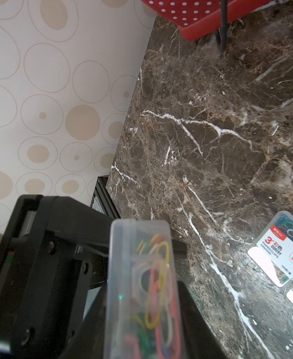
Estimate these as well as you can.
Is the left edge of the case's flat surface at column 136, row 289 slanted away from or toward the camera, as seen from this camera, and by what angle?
0°
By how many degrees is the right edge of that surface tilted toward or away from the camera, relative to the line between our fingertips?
2° away
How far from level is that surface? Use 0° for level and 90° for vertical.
62°
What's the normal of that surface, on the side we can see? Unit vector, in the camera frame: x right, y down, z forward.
(0.04, -0.54, -0.84)
